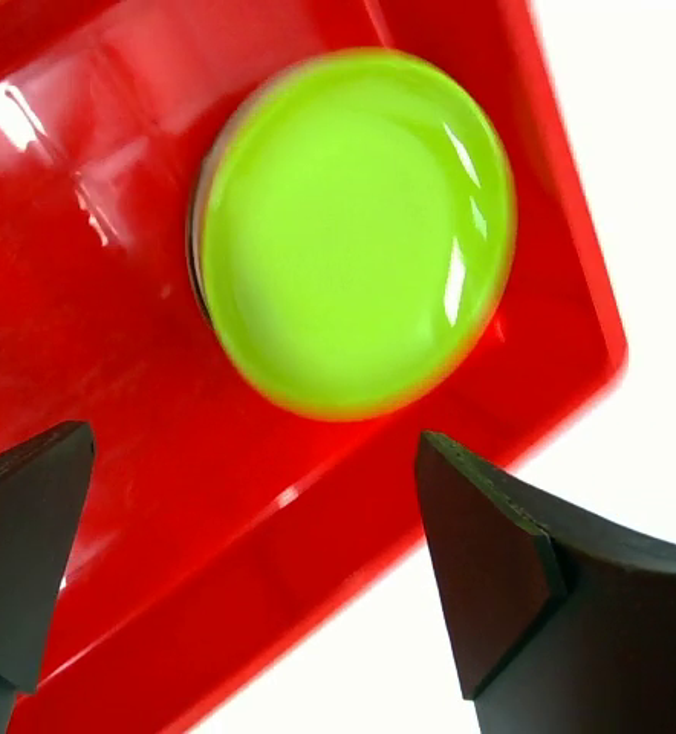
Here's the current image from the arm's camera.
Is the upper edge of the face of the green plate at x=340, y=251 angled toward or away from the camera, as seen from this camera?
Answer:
toward
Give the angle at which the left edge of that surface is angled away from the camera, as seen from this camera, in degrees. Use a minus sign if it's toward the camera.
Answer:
-25
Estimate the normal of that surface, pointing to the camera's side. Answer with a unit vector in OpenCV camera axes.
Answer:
(0.42, 0.30, -0.86)
